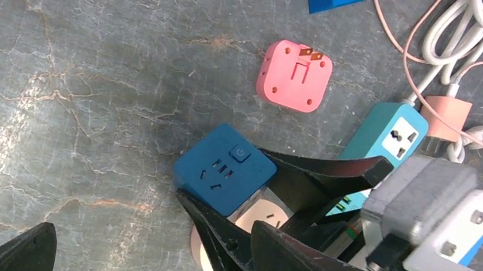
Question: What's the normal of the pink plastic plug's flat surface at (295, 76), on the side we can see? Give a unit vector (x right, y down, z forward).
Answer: (0.44, 0.12, -0.89)

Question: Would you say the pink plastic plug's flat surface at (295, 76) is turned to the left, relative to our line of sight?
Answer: no

